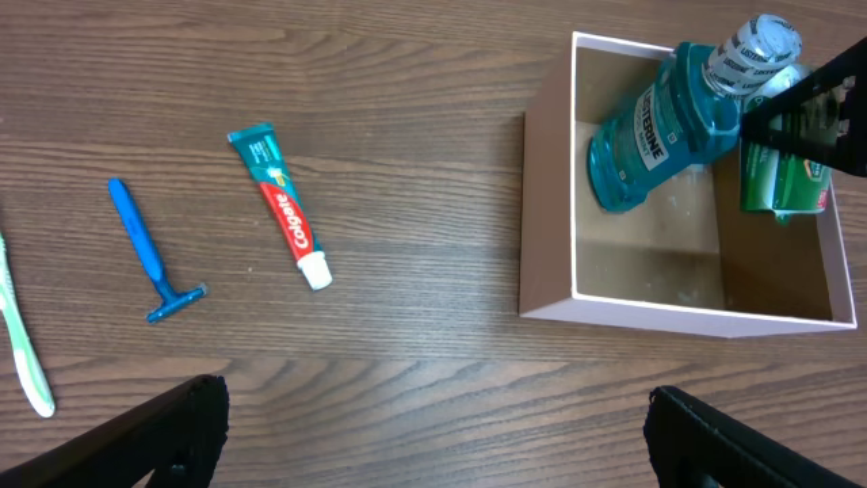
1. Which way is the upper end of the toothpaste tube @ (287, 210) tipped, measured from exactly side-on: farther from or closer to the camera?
farther from the camera
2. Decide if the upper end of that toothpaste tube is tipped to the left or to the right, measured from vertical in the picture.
to the left
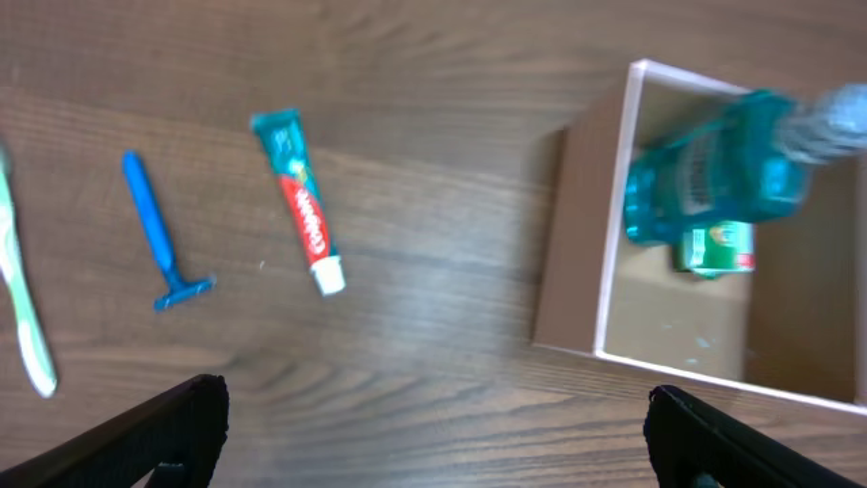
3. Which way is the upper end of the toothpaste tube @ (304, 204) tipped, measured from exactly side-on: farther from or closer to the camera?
farther from the camera
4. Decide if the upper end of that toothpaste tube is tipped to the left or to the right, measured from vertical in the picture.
to the left
